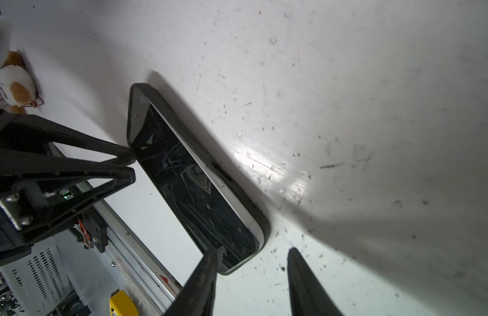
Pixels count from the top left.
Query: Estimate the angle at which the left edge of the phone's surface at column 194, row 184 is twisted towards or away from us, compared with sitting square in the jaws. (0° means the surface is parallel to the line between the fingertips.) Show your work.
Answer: Normal (right, down, forward): (-0.55, 0.29, -0.79)
Line between the fingertips: (1.00, 0.00, -0.04)
Result: 31 deg away from us
